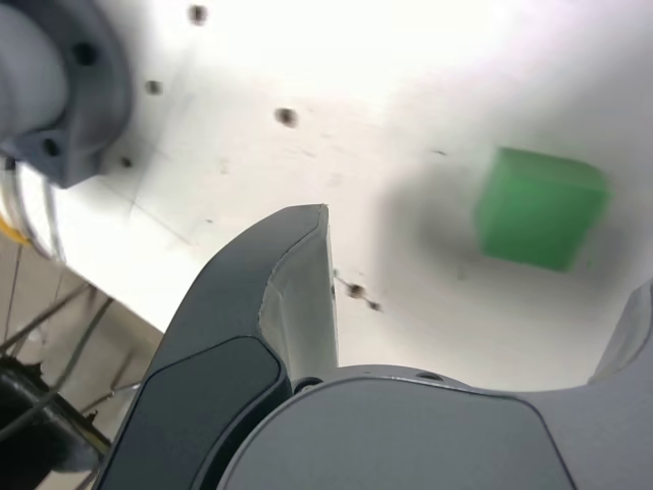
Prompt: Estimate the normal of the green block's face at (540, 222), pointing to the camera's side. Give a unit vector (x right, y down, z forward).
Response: x=-0.29, y=0.49, z=-0.82

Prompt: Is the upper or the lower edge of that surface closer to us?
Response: upper

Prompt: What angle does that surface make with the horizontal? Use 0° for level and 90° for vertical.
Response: 2°

